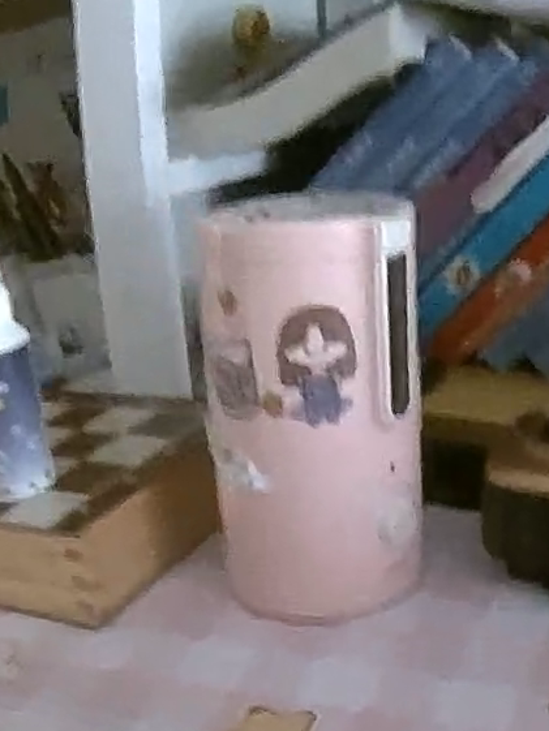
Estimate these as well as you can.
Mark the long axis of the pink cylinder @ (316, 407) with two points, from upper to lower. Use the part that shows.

(313, 194) and (326, 621)

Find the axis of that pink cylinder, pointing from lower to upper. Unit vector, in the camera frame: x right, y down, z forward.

[-0.06, -0.96, -0.27]

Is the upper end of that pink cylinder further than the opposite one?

No.

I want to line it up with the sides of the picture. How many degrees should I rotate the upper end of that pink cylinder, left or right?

Turn it 2 degrees right.

